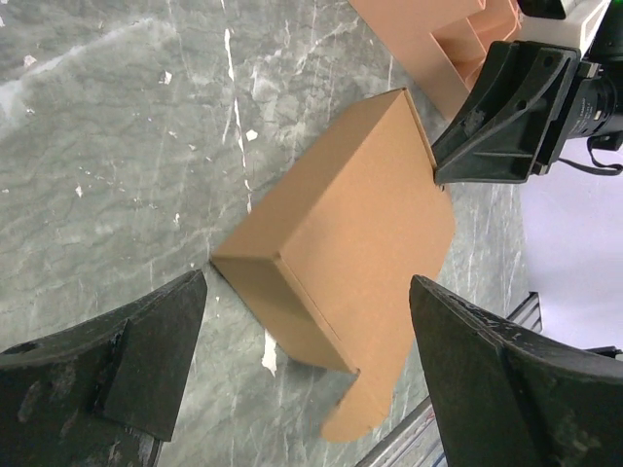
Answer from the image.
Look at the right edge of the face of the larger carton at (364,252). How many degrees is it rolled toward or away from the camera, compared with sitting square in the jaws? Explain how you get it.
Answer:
Normal (right, down, forward): x=0.74, y=-0.07, z=-0.66
Line between the fingertips: x=1.00, y=0.00, z=-0.02
Result: 49° away
